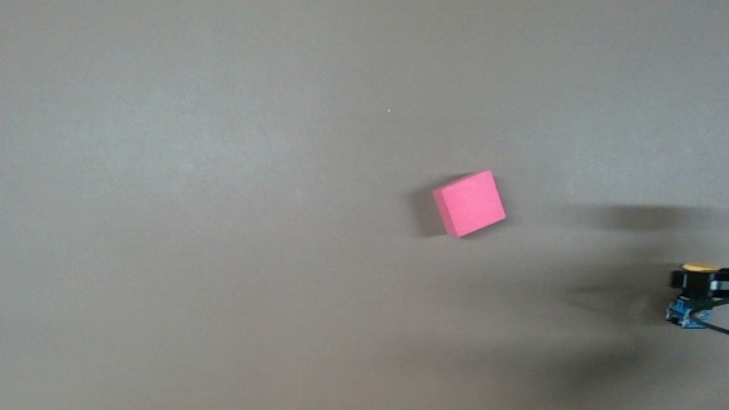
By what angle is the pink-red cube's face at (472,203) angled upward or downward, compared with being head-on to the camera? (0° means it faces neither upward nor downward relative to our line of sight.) 0 degrees
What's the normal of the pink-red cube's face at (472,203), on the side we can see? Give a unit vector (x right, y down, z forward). (-0.02, 0.01, -1.00)
